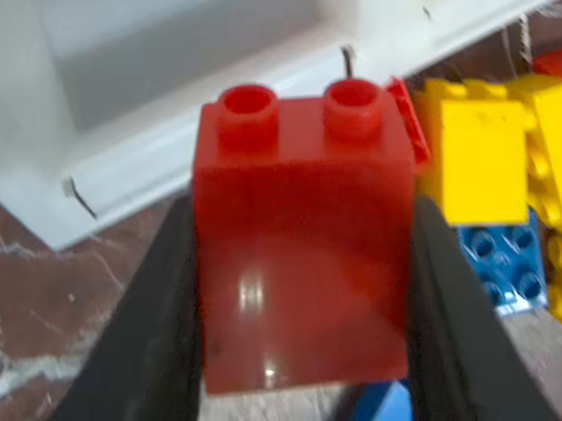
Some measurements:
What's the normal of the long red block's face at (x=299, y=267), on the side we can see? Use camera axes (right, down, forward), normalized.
x=0.02, y=0.59, z=-0.81
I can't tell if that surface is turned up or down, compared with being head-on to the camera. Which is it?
down
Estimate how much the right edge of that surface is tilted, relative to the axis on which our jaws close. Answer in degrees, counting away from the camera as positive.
3
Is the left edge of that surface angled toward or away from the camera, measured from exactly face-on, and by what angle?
toward the camera by 3°
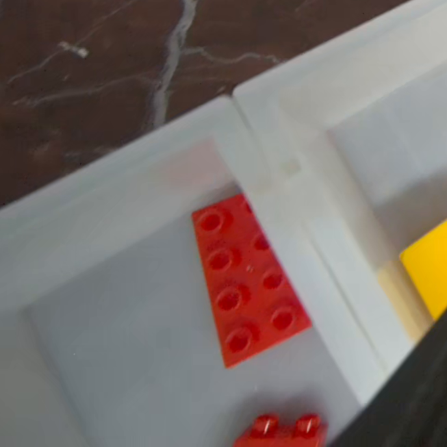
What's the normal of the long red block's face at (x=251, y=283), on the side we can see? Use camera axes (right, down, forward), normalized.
x=-0.36, y=0.00, z=-0.93
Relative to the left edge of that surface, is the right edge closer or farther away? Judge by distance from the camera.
closer
